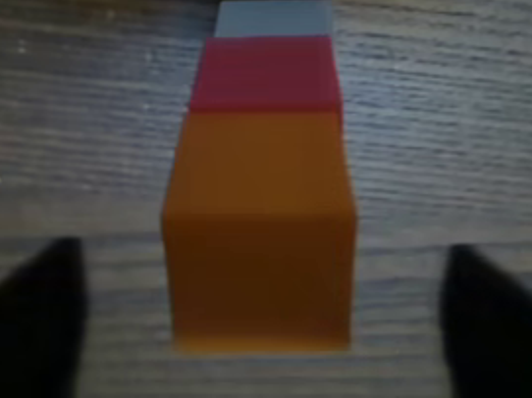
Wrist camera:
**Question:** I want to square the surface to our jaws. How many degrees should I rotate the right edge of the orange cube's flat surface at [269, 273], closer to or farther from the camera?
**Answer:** Turn it 1° closer to the camera.

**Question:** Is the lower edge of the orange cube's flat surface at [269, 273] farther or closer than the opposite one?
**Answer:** Farther.

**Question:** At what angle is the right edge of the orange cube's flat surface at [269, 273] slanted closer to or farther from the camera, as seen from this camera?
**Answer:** 2° closer.

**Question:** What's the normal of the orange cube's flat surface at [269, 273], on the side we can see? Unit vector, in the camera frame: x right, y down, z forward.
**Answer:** (-0.03, 0.52, -0.85)

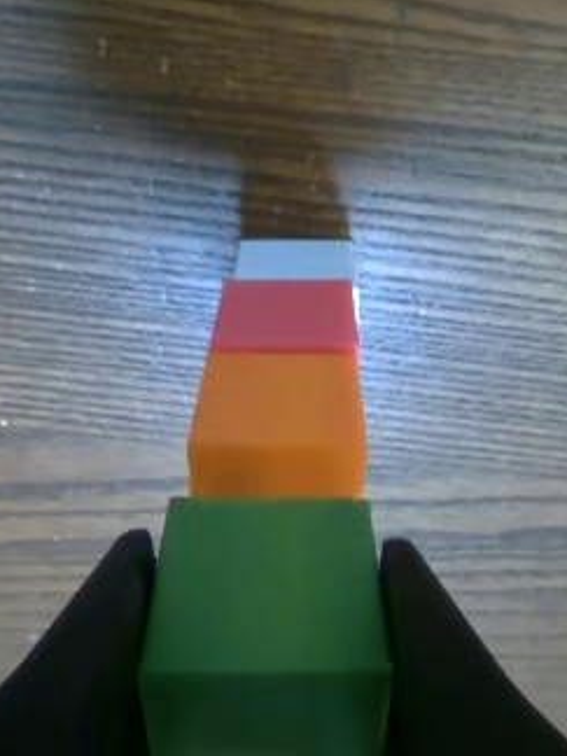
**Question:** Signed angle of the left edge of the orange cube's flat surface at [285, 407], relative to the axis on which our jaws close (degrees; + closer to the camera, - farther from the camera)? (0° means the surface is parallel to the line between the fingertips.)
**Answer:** -3

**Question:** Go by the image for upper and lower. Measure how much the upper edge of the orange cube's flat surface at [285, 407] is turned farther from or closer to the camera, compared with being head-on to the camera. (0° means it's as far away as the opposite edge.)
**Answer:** 54° farther.

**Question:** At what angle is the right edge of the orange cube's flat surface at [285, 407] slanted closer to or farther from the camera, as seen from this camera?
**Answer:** 2° closer.

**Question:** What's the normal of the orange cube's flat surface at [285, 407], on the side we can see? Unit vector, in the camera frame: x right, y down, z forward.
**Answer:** (-0.03, -0.83, -0.56)

